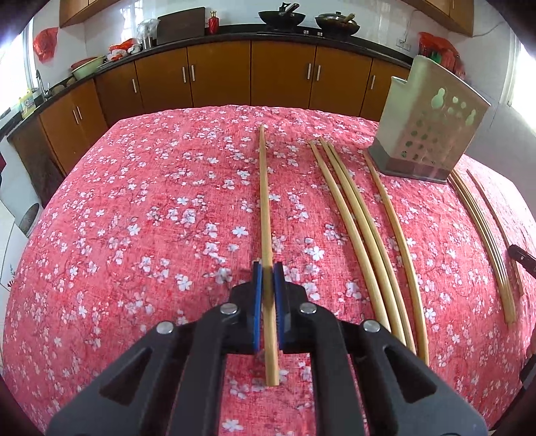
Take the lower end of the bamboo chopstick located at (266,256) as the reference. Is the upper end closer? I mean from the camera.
no
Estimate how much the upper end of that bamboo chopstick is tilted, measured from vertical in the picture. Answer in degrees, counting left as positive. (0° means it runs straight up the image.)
2
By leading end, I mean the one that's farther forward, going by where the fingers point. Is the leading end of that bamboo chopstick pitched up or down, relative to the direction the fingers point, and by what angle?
up by 36 degrees
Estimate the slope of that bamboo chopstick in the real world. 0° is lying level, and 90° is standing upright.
0 degrees
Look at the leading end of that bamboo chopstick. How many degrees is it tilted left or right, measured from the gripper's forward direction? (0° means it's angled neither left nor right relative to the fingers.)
left by 2 degrees
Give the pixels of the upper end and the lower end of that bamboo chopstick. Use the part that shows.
(261,125) and (272,386)
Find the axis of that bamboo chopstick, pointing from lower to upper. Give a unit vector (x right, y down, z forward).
[-0.04, -0.78, 0.63]
